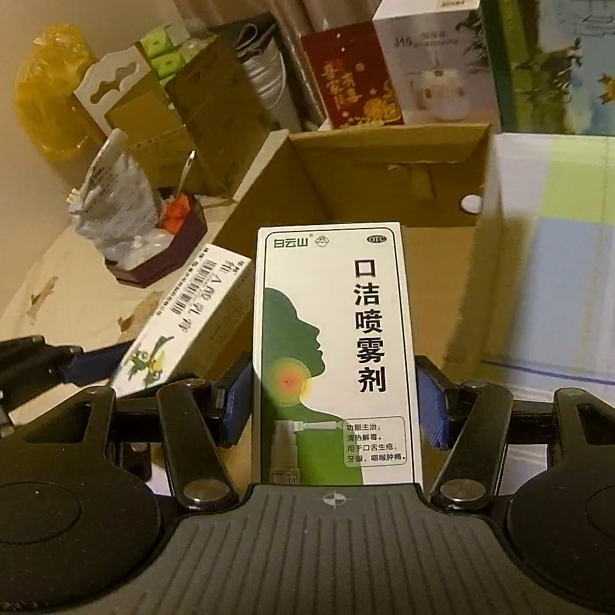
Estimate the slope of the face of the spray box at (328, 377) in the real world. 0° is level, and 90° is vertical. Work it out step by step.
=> Normal (right, down, forward): x=-0.11, y=-0.35, z=-0.93
Up: x=-0.38, y=-0.56, z=-0.74
Result: 23°
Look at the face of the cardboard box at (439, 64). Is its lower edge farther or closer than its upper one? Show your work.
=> Normal (right, down, forward): x=-0.39, y=0.82, z=-0.42
Result: farther
